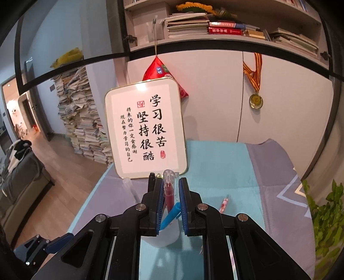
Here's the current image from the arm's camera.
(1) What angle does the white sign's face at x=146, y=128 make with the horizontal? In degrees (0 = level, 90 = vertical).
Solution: 65 degrees
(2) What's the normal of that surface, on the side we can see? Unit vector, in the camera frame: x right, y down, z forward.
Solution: [-0.02, 0.14, -0.99]
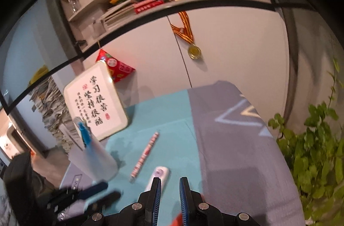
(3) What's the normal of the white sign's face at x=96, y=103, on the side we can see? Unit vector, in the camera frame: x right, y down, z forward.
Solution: [0.06, 0.06, -1.00]
